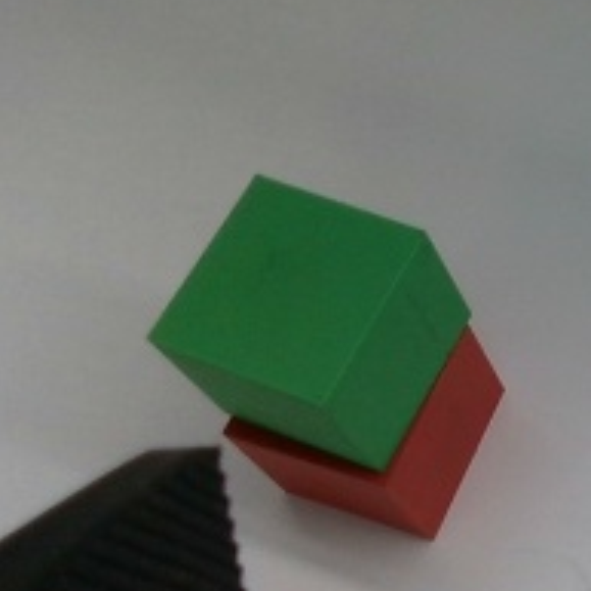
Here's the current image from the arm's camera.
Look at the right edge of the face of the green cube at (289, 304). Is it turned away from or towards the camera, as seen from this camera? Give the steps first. Normal (right, down, forward): (-0.30, -0.40, -0.87)
Result: Towards.
